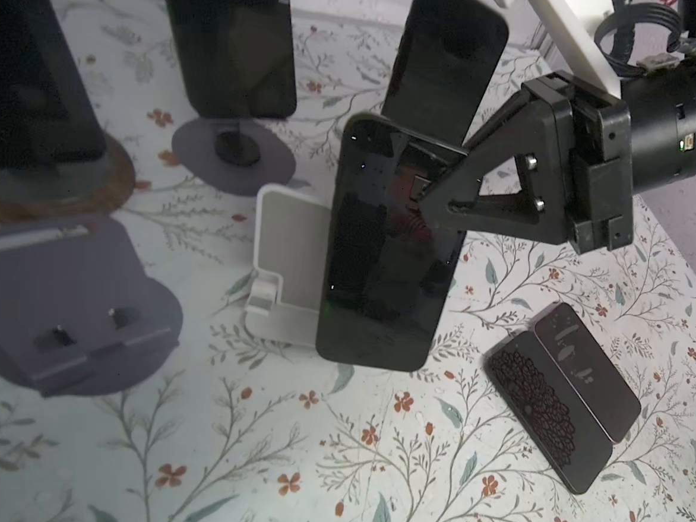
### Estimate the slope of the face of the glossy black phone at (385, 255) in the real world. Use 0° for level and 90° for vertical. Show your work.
Normal (right, down, forward): (0.11, 0.63, -0.77)
Up: (0.18, -0.57, -0.80)
Result: 74°

